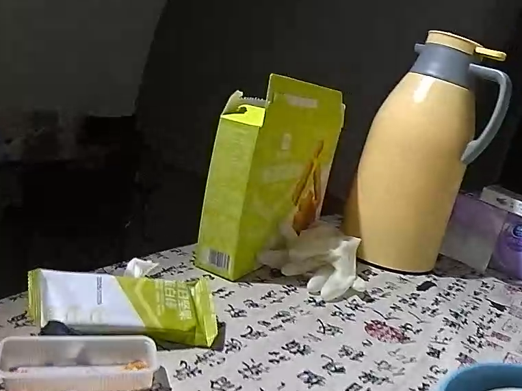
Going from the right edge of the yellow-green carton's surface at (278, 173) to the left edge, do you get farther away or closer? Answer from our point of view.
closer
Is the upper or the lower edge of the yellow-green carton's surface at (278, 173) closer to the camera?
upper
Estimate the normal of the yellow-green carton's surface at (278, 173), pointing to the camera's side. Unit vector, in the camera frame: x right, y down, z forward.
(0.85, 0.24, -0.47)
